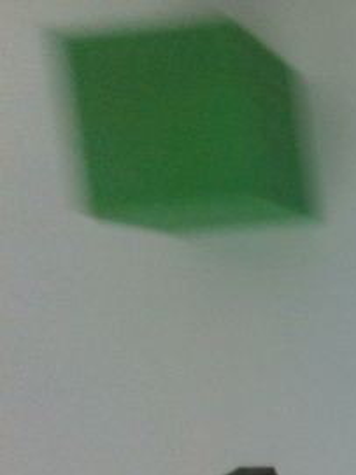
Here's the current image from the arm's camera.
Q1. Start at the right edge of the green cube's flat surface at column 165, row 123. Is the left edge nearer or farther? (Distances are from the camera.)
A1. Farther

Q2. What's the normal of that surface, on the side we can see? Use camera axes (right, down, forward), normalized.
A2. (-0.42, -0.04, -0.91)

